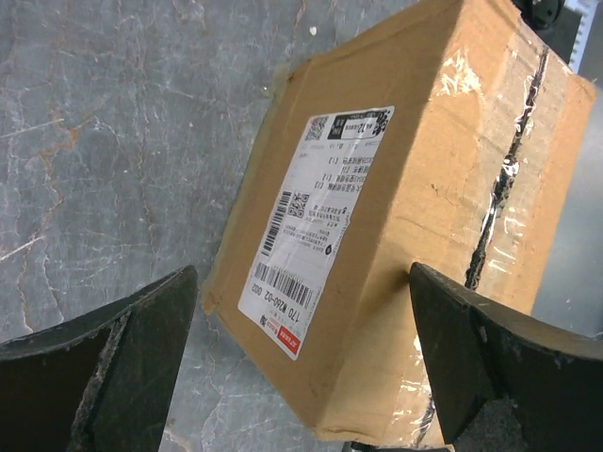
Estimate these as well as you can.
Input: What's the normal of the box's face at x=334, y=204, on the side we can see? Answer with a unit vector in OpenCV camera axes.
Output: (-0.80, -0.32, -0.50)
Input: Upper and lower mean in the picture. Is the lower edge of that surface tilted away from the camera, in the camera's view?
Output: nope
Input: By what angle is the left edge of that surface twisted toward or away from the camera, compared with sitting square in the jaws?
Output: away by 52°
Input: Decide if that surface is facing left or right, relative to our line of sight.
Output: left
